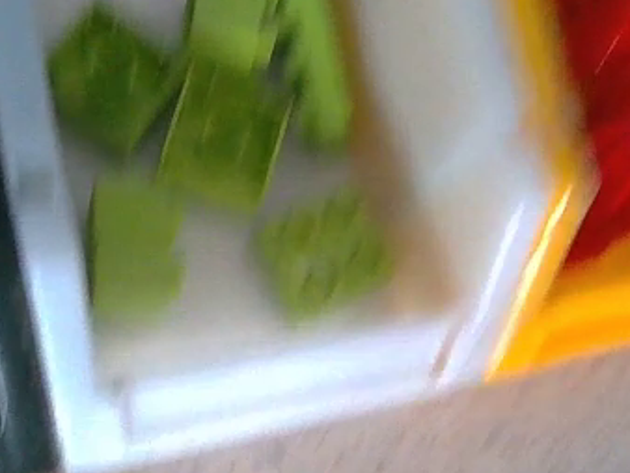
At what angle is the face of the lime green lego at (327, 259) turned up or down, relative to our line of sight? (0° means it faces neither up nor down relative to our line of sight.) 13° up
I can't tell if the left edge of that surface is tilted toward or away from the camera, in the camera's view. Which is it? Toward the camera
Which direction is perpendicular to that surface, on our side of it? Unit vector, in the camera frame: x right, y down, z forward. (0.31, -0.24, -0.92)
